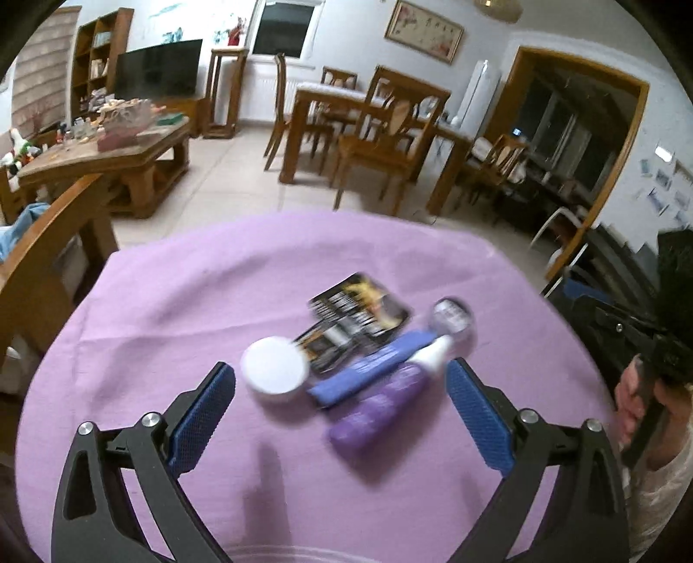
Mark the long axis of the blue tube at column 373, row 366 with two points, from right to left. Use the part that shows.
column 432, row 328 and column 313, row 402

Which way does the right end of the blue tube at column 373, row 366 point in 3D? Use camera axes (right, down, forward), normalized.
x=0.77, y=-0.28, z=0.57

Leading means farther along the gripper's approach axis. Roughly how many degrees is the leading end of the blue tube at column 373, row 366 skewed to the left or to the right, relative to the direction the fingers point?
53° right.

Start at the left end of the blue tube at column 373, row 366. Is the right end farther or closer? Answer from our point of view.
Farther.

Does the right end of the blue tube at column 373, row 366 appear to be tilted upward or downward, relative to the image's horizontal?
Up.

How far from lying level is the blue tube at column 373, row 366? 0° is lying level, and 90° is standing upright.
1°.

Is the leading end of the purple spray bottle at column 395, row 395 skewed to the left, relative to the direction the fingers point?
No.

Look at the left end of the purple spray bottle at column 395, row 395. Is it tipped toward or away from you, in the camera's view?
Toward.

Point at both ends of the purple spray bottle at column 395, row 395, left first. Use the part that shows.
column 335, row 449 and column 450, row 336

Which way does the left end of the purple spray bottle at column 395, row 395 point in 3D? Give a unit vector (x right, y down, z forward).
x=-0.69, y=0.31, z=-0.65

